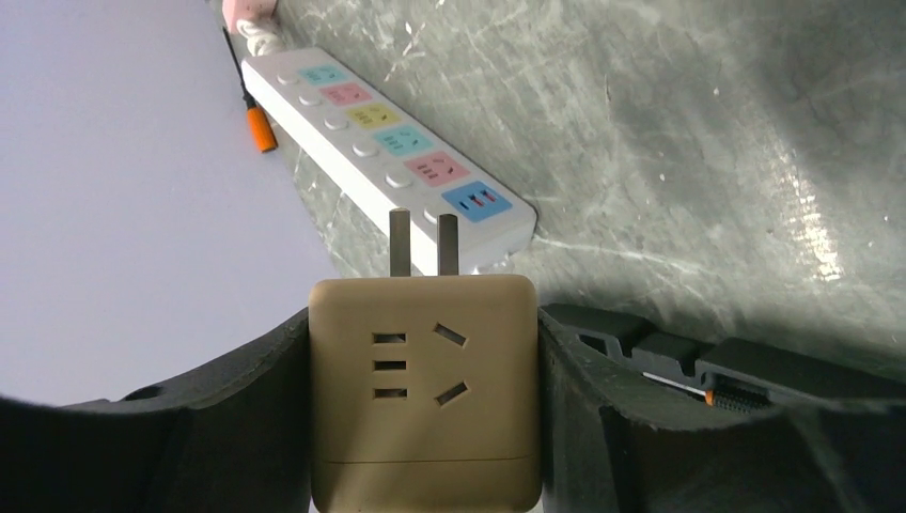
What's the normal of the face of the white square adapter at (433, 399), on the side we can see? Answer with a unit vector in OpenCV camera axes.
x=-0.01, y=-0.08, z=-1.00
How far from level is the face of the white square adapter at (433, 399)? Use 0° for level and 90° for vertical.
63°.
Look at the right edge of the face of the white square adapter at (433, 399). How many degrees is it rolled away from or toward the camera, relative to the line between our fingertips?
1° toward.
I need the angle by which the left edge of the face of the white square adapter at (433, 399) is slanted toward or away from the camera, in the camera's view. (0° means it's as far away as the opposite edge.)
3° away.
